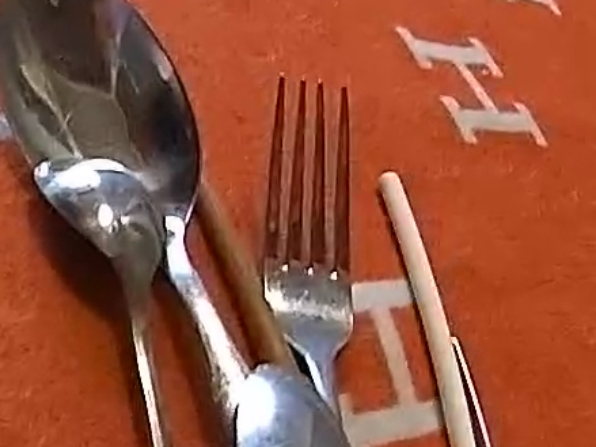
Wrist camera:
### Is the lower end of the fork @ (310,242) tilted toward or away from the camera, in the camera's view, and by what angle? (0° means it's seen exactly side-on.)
42° toward

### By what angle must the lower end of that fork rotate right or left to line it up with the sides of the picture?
turn it 2° left

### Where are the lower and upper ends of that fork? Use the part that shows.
(308,408) and (296,76)

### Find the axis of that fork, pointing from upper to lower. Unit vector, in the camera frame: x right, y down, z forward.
[0.00, 0.74, -0.67]

